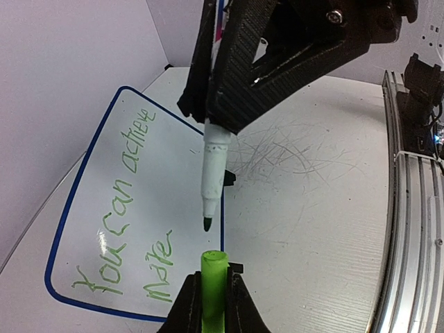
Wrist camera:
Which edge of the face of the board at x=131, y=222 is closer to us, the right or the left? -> the left edge
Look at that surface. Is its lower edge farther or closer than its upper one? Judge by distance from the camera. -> closer
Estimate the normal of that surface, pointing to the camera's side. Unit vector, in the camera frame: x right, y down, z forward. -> x=0.69, y=-0.45, z=-0.56
